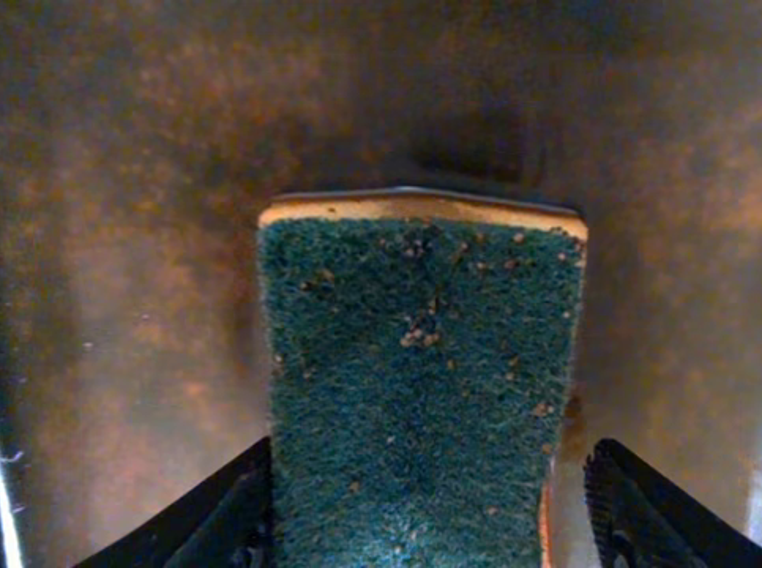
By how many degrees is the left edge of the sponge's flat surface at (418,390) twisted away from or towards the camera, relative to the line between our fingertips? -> towards by 1°
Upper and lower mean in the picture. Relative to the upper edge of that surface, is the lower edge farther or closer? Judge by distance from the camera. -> farther
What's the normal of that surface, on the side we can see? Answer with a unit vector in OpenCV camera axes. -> x=-0.09, y=0.15, z=-0.98
